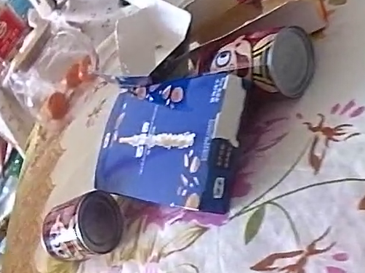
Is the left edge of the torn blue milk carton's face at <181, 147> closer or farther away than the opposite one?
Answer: Farther away
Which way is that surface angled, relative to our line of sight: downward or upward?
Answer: Up
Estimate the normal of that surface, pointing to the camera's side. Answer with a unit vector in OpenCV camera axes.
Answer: [-0.78, -0.26, -0.57]
